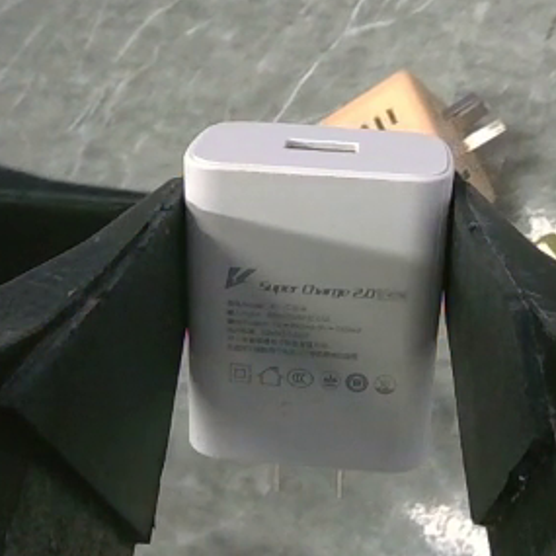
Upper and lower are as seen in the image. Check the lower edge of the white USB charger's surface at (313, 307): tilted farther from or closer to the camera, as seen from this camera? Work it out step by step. Normal (right, down, forward): (-0.11, 0.45, -0.88)
Result: Farther from the camera
